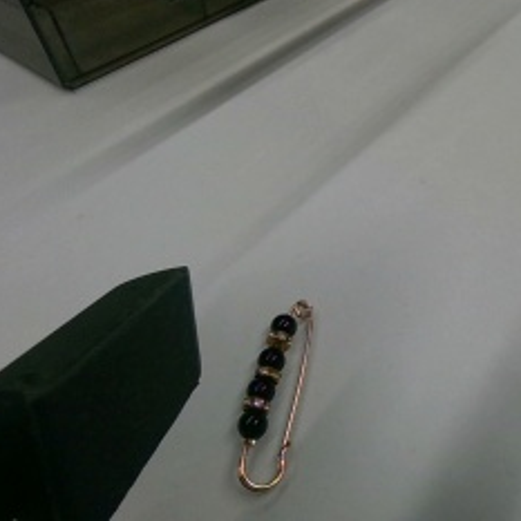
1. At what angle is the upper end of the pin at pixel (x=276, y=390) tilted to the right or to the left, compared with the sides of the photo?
right by 14 deg
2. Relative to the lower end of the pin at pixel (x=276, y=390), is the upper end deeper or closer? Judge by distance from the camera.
deeper
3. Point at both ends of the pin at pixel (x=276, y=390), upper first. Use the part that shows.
(x=298, y=299) and (x=252, y=490)
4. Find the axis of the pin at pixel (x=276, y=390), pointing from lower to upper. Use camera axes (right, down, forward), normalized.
[0.25, -0.81, 0.53]
